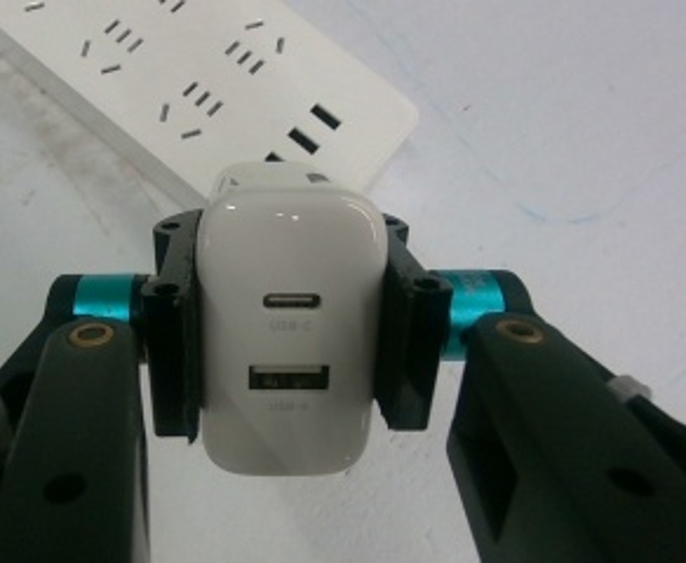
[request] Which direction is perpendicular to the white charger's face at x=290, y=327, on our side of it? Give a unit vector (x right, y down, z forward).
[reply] [0.18, 0.21, -0.96]
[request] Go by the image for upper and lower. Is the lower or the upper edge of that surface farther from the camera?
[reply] lower
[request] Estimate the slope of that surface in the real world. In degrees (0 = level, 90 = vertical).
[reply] 26°
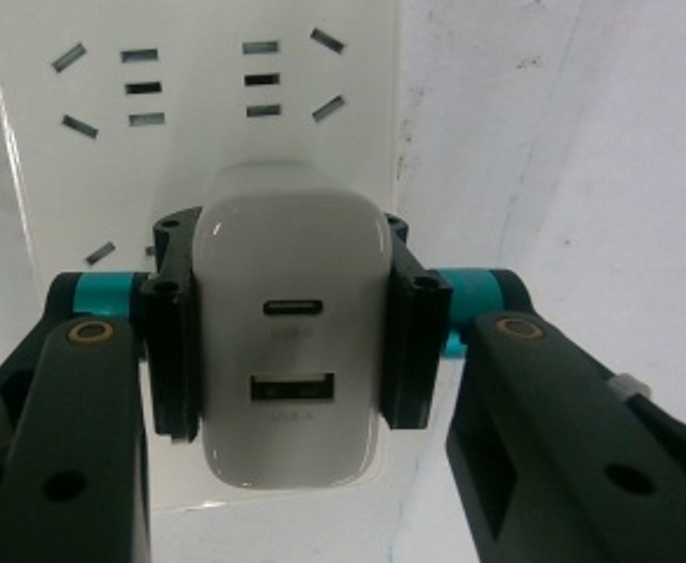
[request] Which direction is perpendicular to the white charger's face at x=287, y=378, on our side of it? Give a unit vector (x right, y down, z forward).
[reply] [0.17, 0.32, -0.93]
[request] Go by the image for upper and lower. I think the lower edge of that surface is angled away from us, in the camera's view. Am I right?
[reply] yep
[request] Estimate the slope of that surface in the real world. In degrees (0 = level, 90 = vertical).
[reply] 7°
